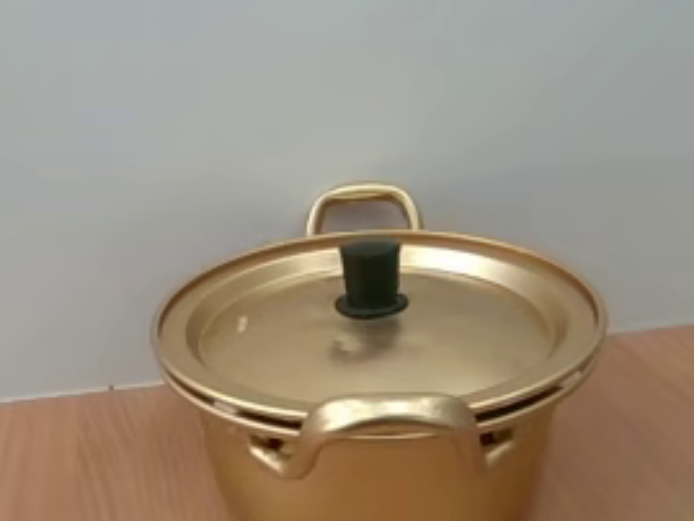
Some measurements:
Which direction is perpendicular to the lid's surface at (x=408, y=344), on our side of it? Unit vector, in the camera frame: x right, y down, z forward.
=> [-0.03, -0.94, -0.35]
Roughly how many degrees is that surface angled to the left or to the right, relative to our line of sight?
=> 0°
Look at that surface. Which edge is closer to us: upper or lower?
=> lower
